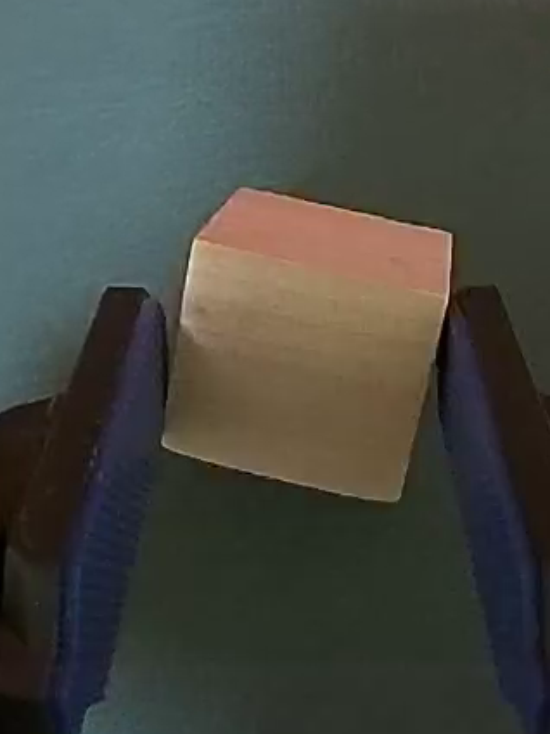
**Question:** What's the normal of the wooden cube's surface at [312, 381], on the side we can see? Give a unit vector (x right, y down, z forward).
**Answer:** (-0.19, 0.52, -0.83)

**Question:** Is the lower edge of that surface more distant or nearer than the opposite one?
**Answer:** more distant

